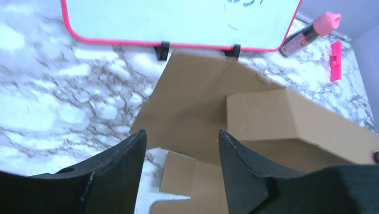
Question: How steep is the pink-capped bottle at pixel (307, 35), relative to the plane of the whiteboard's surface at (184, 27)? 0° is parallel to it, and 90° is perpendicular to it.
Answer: 40°

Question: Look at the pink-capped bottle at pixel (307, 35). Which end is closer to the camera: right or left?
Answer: the right end

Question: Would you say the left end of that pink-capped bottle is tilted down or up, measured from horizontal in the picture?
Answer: down

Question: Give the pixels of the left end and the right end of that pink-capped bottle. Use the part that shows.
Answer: (280, 52) and (340, 14)

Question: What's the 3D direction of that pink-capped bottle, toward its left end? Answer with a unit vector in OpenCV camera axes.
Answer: (-0.44, 0.29, 0.85)

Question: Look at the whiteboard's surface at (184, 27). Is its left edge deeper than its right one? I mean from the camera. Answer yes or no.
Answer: no

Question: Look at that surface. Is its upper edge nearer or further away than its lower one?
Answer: nearer

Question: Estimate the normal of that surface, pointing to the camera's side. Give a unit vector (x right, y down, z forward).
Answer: (0.43, 0.54, -0.72)

